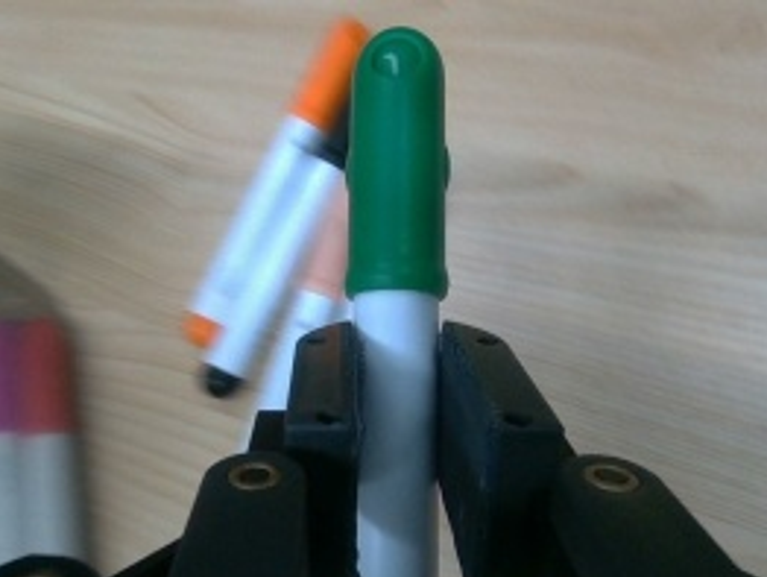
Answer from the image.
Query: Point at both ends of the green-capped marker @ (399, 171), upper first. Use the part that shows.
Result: (399, 27) and (399, 300)
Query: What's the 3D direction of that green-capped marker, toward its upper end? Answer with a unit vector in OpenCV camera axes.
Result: x=0.00, y=-1.00, z=0.07
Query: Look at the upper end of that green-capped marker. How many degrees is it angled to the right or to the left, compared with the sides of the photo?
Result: 0 deg.
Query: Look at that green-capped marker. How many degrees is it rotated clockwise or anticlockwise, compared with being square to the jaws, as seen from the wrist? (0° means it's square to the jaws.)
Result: 0 deg.
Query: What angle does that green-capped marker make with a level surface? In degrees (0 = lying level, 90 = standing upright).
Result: 18 deg.
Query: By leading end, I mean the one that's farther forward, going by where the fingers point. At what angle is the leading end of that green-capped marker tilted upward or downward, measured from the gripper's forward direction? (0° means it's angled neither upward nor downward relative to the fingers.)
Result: 74 deg upward.
